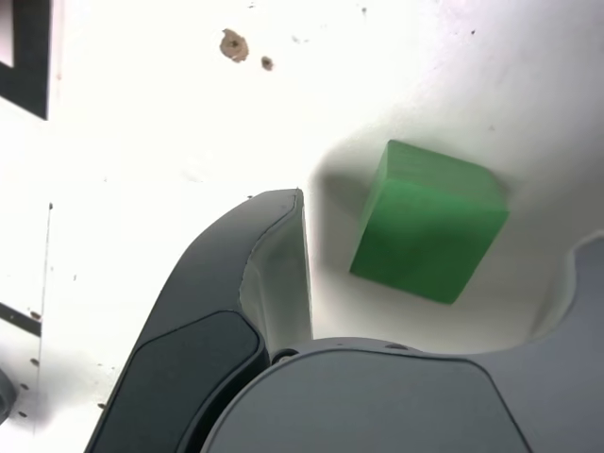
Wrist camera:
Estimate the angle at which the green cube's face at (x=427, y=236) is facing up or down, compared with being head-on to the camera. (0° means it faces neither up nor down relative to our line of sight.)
27° down
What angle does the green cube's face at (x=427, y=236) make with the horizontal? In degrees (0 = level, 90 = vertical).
4°
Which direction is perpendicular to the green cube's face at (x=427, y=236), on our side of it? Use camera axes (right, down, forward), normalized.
[-0.21, 0.43, -0.88]
